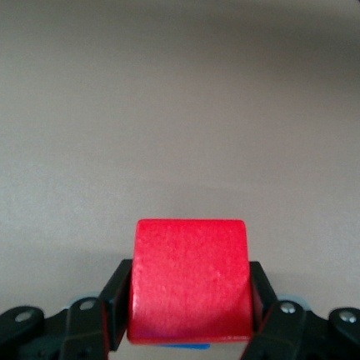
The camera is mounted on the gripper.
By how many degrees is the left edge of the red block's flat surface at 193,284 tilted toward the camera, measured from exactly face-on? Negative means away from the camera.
2

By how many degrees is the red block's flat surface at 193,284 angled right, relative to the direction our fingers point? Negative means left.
6

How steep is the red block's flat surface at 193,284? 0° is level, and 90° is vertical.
8 deg

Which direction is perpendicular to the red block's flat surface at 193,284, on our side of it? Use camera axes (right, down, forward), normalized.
(-0.01, -0.39, -0.92)

